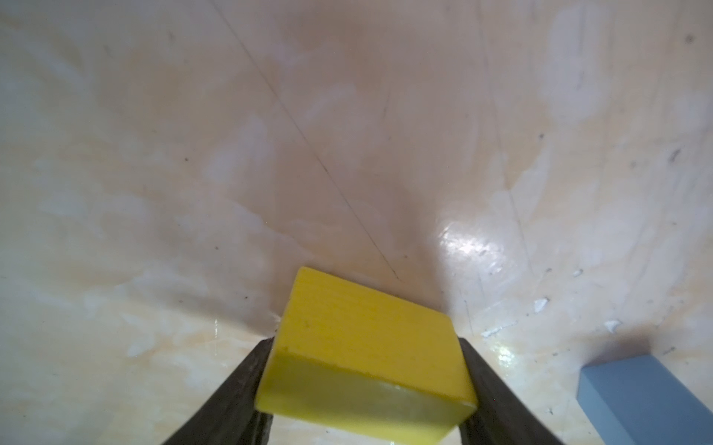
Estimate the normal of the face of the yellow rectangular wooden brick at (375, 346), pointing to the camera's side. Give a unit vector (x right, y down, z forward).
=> [0.36, -0.73, -0.58]
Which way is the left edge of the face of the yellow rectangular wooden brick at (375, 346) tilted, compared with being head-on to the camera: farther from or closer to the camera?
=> Closer
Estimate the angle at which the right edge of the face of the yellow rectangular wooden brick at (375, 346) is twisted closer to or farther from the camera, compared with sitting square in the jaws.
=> 22° farther
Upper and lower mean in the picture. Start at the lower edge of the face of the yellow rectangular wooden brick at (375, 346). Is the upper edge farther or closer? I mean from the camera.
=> Farther
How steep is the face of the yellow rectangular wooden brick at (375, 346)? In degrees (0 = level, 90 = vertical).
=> 83°
